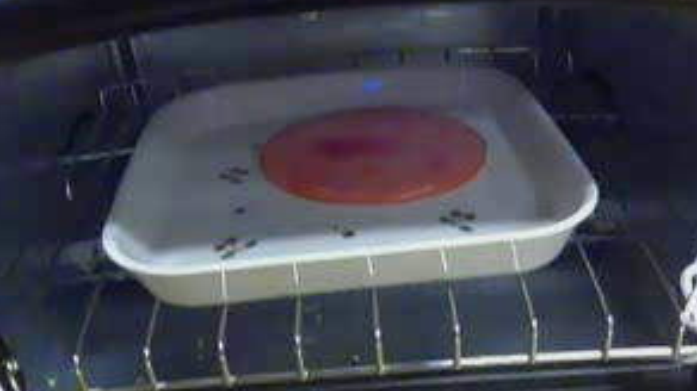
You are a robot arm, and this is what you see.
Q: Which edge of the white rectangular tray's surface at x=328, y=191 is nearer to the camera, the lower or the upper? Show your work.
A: Normal (right, down, forward): x=-0.09, y=-0.82, z=-0.57
Result: the lower edge
